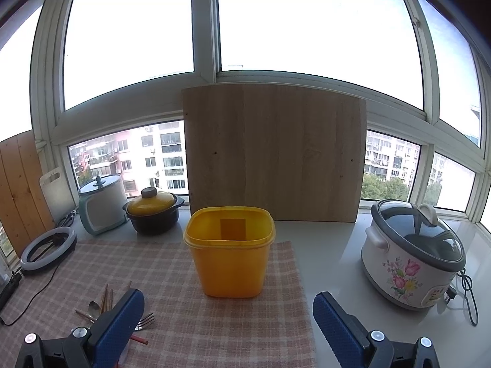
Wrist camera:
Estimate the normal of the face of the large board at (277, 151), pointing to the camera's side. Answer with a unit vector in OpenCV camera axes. x=-0.01, y=0.22, z=-0.98
